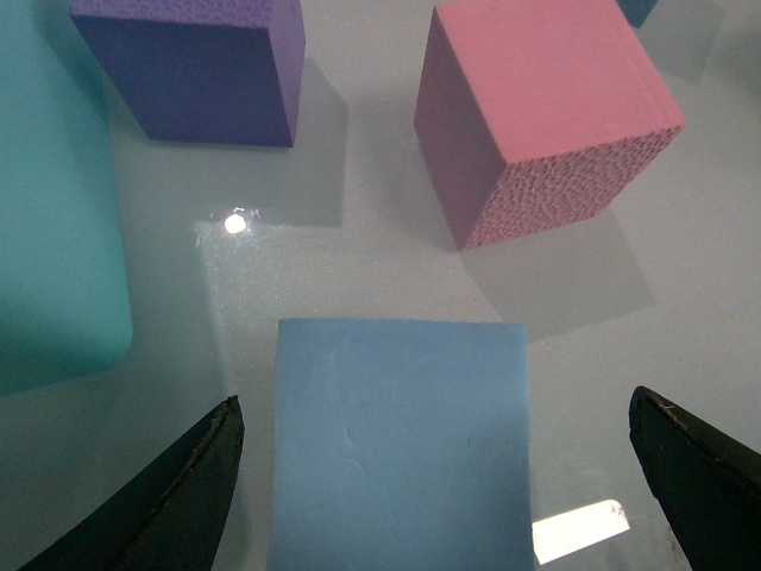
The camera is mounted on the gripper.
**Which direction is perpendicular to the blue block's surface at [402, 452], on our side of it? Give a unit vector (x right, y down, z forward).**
x=0.04, y=-0.36, z=-0.93

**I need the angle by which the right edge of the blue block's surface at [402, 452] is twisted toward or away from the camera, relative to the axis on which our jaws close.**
1° away.

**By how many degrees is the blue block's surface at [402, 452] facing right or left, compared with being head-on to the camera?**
5° right.

